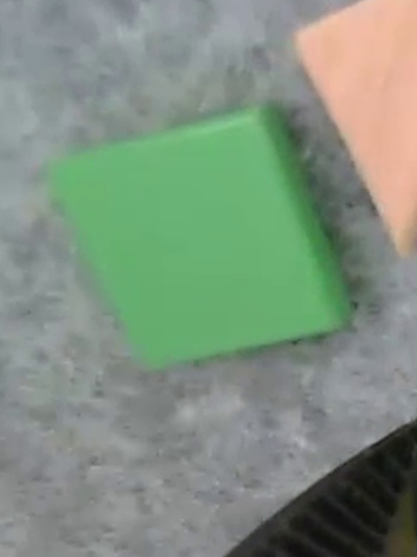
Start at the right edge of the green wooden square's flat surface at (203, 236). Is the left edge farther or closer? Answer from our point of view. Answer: Farther
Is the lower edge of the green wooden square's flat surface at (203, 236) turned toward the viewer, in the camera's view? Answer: No
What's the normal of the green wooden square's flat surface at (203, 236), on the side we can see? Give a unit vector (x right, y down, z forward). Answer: x=-0.36, y=0.38, z=-0.85
